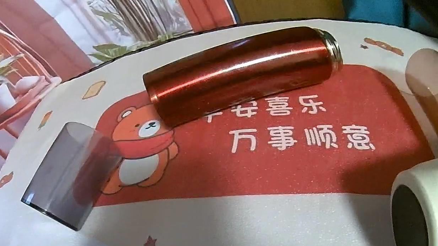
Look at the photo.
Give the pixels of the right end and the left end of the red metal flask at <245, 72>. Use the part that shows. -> <341, 55> and <151, 102>
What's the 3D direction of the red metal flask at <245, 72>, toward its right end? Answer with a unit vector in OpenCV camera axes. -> x=0.95, y=-0.32, z=0.00
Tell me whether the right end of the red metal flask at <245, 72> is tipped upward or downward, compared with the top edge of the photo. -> Up
